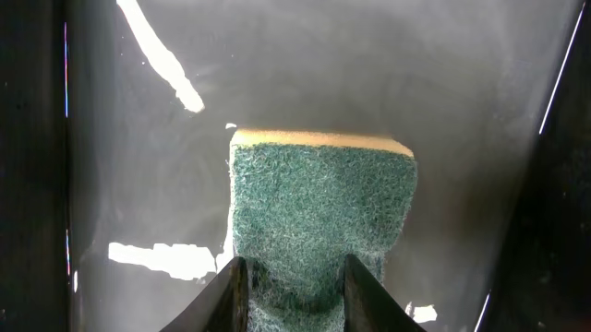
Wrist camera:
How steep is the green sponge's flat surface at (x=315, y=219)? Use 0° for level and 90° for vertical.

1°

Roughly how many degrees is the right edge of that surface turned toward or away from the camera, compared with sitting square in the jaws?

2° away

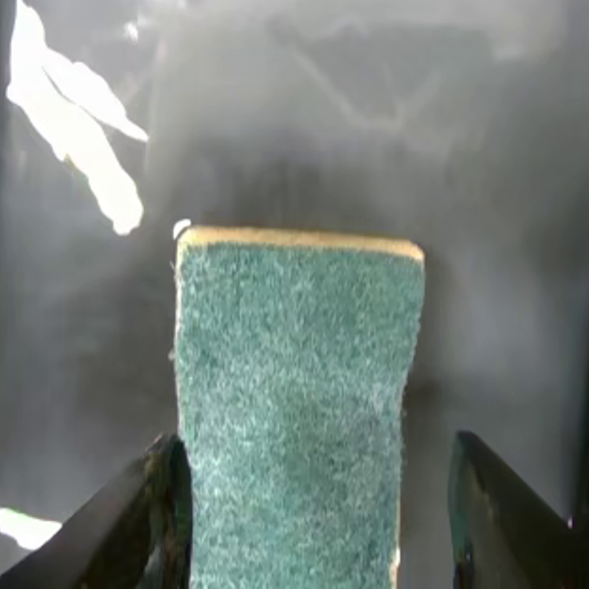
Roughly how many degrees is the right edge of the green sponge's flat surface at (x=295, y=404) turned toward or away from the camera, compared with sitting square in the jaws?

2° away

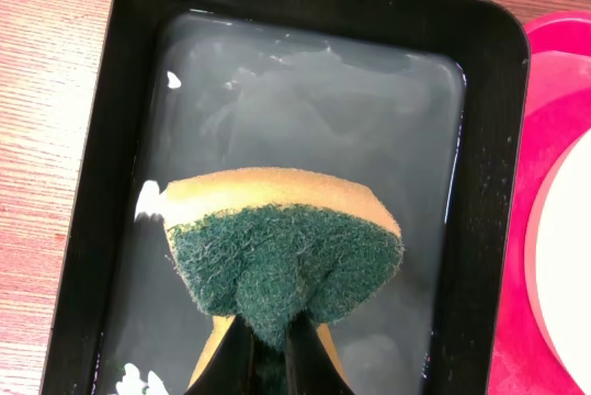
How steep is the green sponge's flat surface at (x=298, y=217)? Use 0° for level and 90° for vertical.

28°

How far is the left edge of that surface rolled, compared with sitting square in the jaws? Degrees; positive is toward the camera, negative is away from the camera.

6

